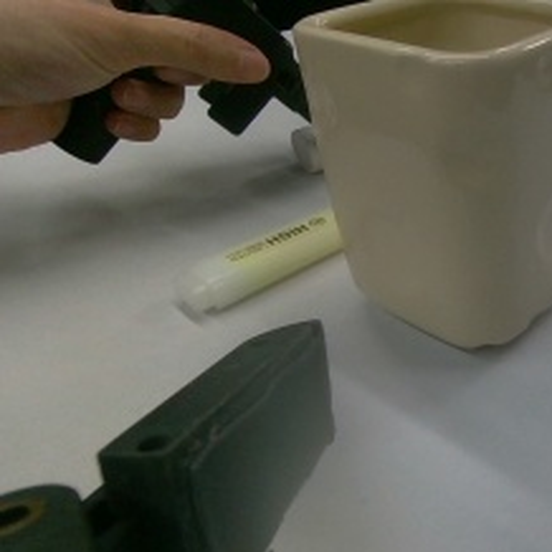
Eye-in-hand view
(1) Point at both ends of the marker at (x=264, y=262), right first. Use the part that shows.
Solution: (x=340, y=228) and (x=179, y=299)
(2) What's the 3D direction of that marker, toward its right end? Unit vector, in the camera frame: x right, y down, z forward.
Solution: (0.85, -0.44, 0.29)
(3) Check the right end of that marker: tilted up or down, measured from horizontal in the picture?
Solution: Up
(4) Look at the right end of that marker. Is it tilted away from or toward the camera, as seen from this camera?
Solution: Away
